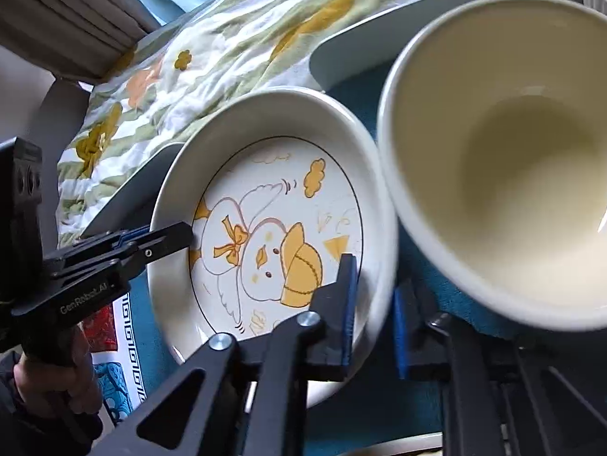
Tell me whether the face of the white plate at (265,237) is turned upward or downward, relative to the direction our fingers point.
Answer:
upward
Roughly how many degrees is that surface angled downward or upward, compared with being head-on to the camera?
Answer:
upward by 12°
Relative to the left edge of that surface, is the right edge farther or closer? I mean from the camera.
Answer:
closer
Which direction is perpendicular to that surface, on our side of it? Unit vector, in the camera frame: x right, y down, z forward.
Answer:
x=-0.53, y=-0.18, z=-0.83
